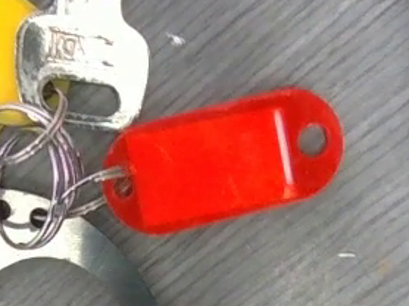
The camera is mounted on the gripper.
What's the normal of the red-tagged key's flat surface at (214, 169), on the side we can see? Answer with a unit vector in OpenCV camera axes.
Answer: x=0.02, y=0.05, z=-1.00
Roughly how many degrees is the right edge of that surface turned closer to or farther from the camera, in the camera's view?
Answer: 2° farther
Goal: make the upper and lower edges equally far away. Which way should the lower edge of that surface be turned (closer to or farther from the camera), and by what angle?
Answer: Turn it 4° closer to the camera
